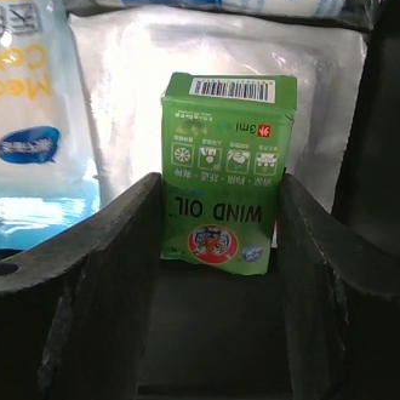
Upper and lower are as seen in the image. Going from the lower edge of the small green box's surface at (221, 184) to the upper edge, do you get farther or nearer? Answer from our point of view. Nearer.
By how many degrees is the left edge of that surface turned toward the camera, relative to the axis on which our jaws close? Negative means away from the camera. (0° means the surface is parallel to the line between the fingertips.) -2
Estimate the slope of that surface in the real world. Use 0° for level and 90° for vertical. 6 deg.
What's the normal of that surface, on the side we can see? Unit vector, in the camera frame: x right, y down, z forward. (-0.10, 0.55, -0.83)
